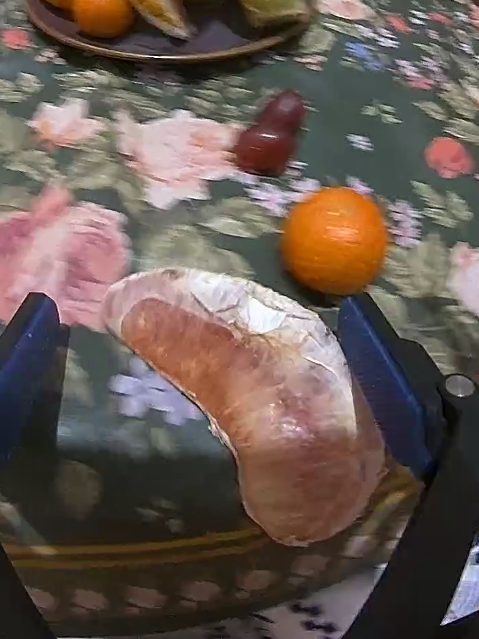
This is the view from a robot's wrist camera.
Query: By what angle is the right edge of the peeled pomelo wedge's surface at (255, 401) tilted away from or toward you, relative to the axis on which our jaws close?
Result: 23 degrees toward
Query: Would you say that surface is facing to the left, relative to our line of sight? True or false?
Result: True
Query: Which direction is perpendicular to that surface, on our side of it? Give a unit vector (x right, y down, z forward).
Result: [-0.29, -0.02, -0.96]
